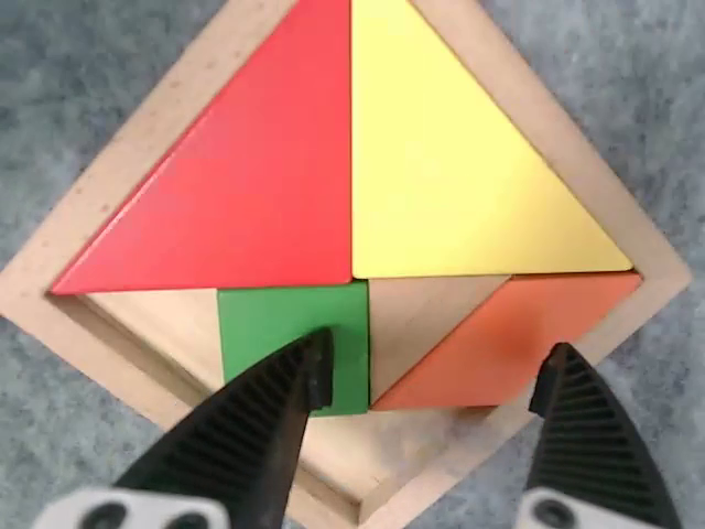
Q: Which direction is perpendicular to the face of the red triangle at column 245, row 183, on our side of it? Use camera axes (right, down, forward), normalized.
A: x=0.05, y=0.29, z=-0.96
